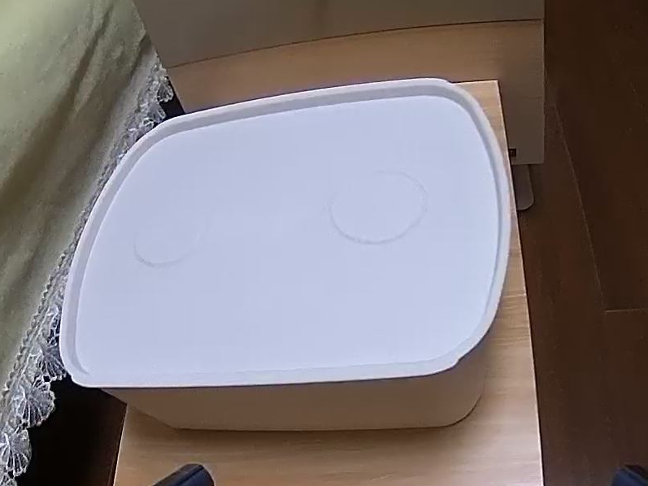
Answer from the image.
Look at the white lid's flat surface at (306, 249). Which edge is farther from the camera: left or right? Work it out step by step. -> Normal (right, down, forward): x=-0.26, y=-0.59, z=-0.77
Result: Left.
